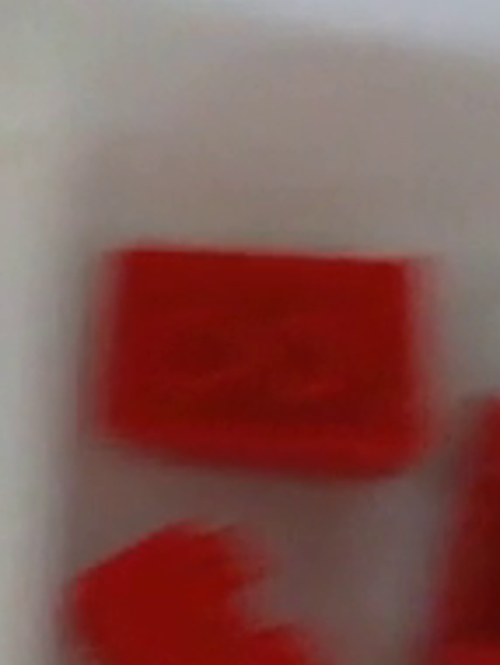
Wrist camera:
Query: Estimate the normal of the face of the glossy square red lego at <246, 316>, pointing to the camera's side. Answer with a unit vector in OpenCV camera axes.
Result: x=0.14, y=-0.30, z=-0.94
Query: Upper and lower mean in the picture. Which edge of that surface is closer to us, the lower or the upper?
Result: the lower edge
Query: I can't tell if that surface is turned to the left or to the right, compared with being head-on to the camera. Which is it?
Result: to the right
